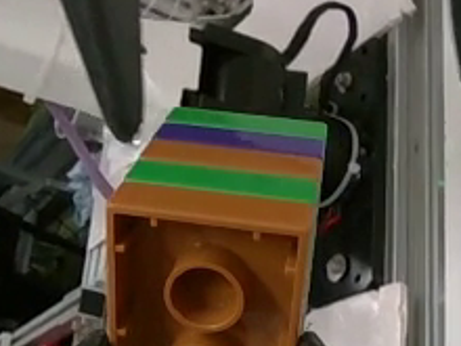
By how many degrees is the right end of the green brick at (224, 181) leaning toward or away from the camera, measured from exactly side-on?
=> 6 deg toward
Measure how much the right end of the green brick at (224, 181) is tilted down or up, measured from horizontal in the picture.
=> 7 deg down
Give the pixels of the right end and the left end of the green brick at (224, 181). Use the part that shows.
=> (318, 192) and (129, 170)
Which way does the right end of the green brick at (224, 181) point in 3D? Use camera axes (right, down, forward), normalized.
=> x=0.99, y=0.11, z=-0.10
